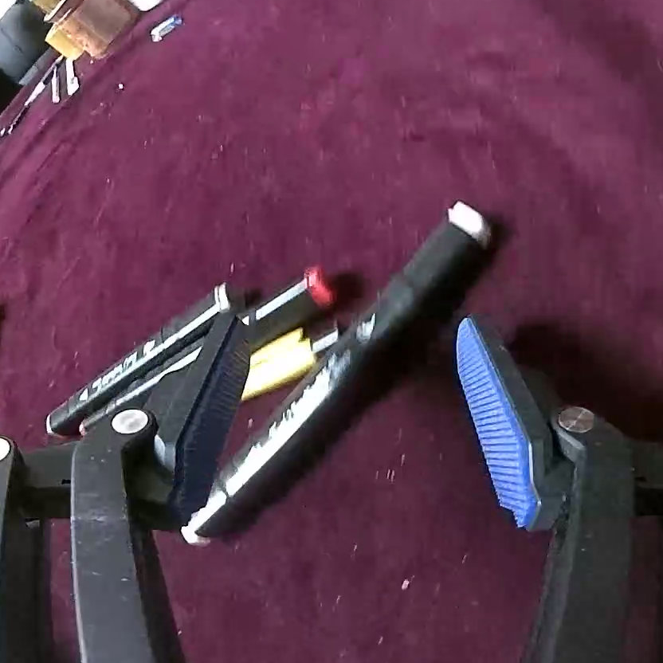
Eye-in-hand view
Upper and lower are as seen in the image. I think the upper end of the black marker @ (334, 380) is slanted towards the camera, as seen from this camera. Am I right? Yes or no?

Yes

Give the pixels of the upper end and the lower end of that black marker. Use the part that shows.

(472, 208) and (186, 539)

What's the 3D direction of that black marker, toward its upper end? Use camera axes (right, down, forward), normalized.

(0.63, -0.76, -0.15)

